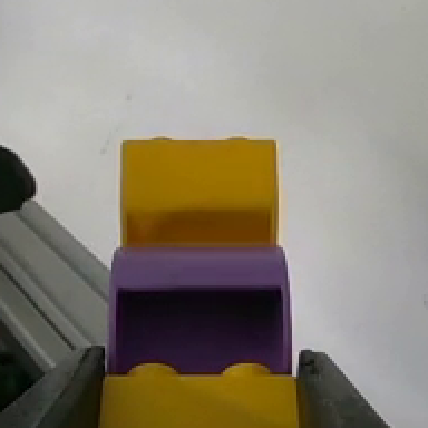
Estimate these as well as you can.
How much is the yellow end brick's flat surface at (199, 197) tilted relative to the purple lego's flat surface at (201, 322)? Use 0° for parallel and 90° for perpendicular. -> 7°.
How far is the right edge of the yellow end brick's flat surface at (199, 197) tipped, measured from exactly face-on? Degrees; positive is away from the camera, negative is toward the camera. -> 2
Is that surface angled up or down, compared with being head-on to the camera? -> Up.
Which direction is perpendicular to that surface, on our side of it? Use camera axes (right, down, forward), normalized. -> [0.05, -0.14, -0.99]
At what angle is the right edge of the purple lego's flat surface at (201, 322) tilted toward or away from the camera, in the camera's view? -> 1° away.
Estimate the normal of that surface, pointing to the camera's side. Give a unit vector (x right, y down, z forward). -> [0.04, -0.26, -0.97]
